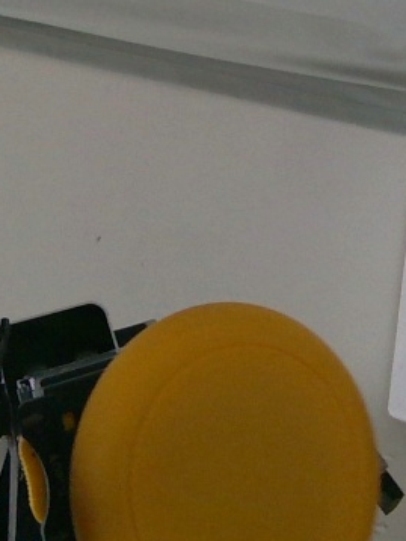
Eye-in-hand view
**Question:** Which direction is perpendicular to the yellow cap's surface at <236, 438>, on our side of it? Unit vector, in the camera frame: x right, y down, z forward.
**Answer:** x=0.08, y=-0.06, z=-0.99

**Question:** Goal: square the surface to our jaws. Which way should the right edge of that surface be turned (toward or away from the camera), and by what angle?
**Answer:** turn it 2 degrees toward the camera

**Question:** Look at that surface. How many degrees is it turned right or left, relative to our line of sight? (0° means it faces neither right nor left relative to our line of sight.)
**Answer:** 8 degrees right

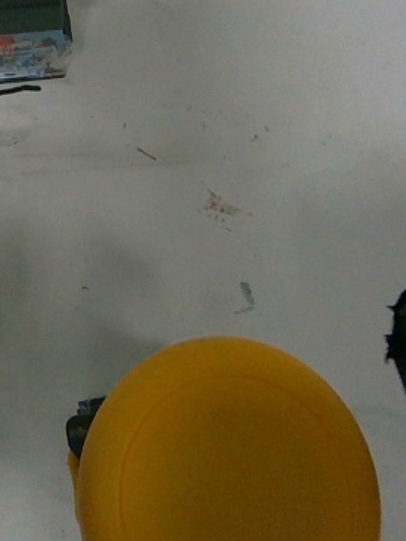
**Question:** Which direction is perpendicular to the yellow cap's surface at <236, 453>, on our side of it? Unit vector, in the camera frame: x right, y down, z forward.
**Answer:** x=0.16, y=-0.23, z=-0.96

